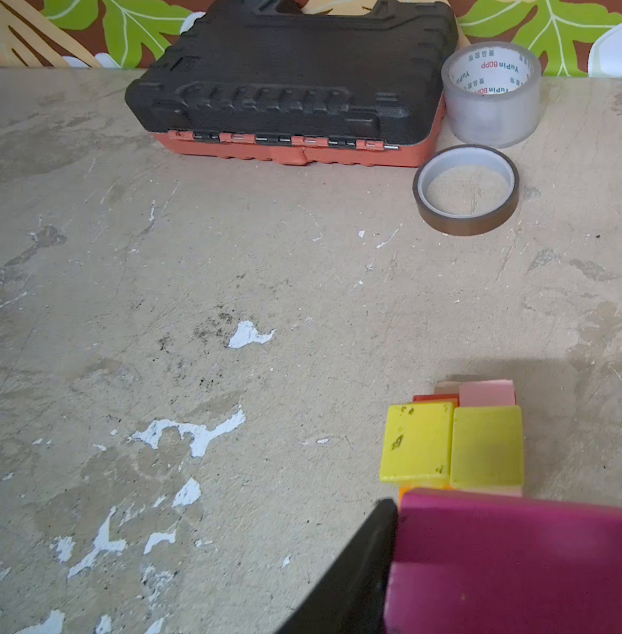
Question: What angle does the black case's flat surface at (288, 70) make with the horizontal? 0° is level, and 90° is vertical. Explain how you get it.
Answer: Normal (right, down, forward): (-0.42, -0.51, -0.75)
Up: (-0.43, -0.49, -0.76)
Result: 1 deg

